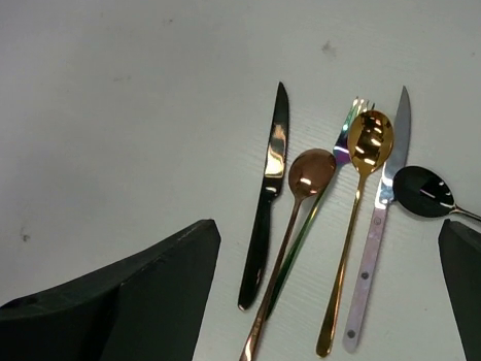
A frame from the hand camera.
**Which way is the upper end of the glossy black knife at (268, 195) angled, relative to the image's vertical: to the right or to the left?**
Right.

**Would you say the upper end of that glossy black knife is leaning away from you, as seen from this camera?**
Yes.

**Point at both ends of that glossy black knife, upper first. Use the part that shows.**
(288, 84) and (248, 310)

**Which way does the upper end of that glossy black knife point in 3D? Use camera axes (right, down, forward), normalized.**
(0.19, -0.94, 0.27)

